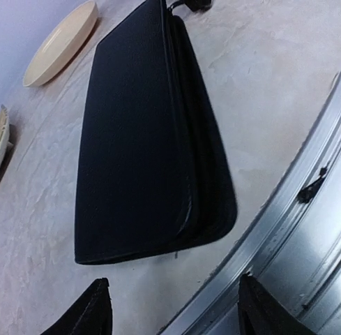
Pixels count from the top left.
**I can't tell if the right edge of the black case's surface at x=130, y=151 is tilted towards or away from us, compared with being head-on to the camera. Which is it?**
towards

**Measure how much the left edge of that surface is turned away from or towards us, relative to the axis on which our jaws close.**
away by 35 degrees

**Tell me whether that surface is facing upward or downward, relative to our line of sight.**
up

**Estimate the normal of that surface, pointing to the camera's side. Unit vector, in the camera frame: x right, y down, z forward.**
[-0.59, -0.30, -0.75]

